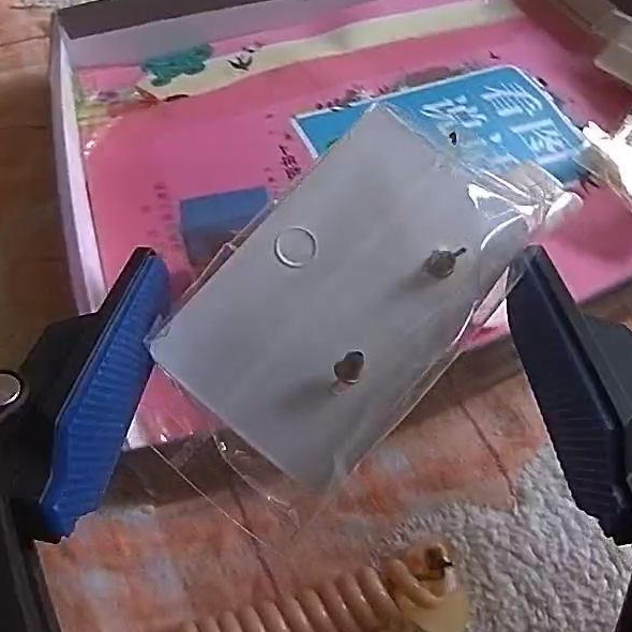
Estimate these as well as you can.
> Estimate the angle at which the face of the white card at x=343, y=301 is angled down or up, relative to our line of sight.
14° up
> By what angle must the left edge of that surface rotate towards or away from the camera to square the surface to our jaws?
turn it 3° away from the camera
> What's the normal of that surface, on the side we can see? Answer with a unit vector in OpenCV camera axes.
[0.05, -0.22, -0.98]
